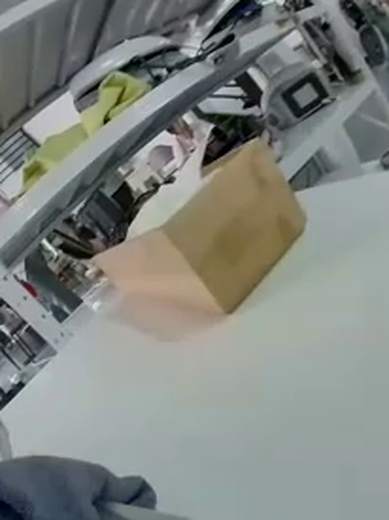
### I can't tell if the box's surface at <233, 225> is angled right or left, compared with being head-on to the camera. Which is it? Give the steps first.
Normal (right, down, forward): (0.50, -0.05, -0.87)
Result: right

